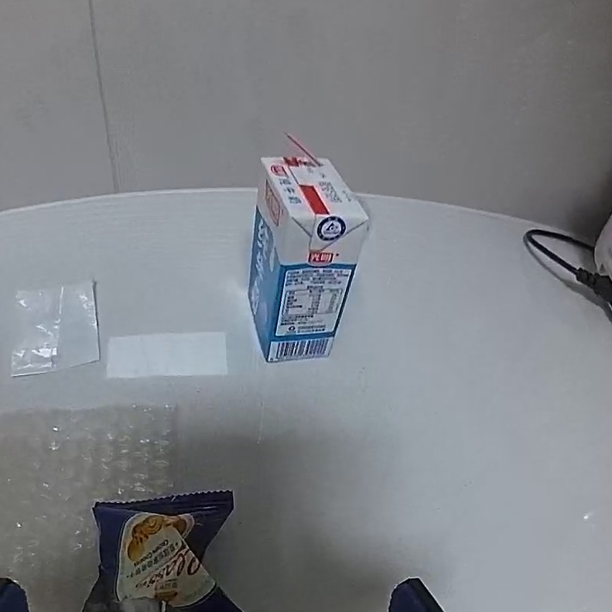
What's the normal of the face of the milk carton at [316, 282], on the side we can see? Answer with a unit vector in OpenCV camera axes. (0.25, 0.69, -0.68)
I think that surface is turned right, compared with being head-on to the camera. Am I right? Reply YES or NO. YES
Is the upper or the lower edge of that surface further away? The lower edge.
